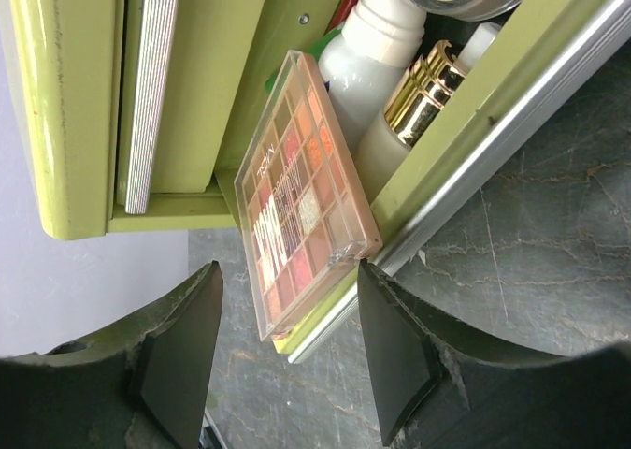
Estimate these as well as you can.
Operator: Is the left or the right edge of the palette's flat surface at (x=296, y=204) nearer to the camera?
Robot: right
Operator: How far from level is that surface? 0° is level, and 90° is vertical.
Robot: 5°
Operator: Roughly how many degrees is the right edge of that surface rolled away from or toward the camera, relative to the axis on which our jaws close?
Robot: 64° toward
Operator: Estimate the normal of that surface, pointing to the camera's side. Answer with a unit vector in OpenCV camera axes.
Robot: [-0.87, -0.05, -0.49]
